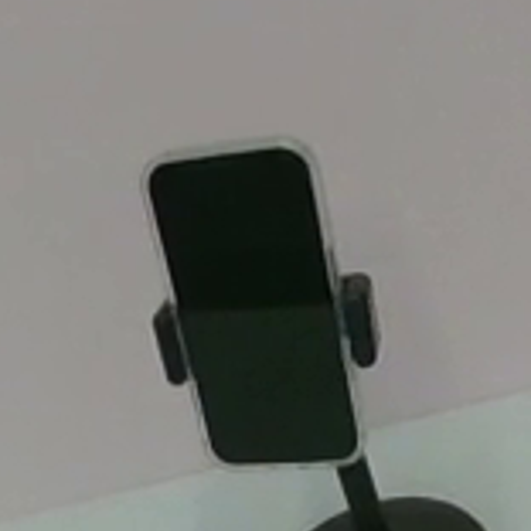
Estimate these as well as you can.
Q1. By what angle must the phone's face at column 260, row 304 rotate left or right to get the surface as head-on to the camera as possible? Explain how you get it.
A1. Normal (right, down, forward): (-0.18, 0.40, -0.90)
Result: Turn it 12 degrees right

